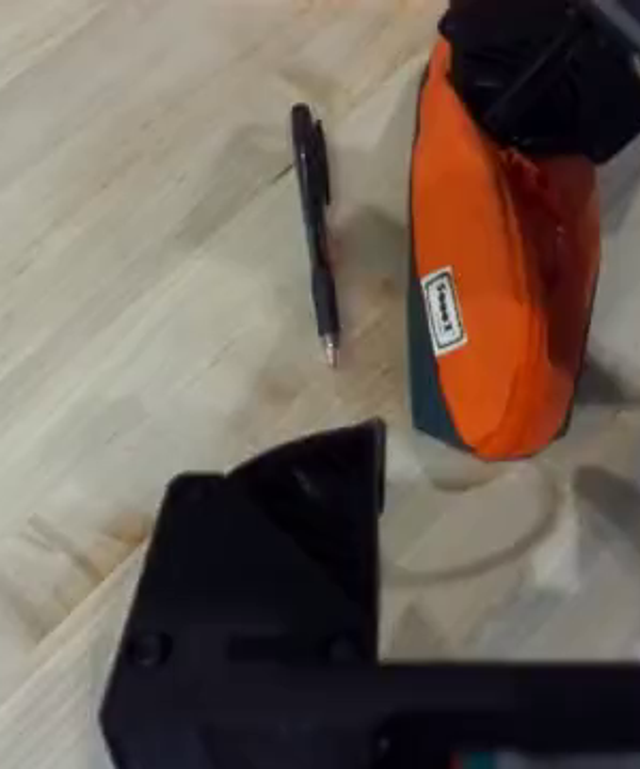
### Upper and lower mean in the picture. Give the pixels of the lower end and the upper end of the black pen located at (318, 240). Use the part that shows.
(331, 366) and (305, 104)

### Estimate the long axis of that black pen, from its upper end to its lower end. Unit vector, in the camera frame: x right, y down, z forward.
x=0.09, y=0.96, z=-0.25

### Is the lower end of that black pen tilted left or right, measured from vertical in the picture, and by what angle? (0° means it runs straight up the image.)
6 degrees right

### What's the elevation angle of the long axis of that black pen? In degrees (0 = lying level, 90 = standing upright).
1 degree

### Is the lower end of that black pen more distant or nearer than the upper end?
nearer

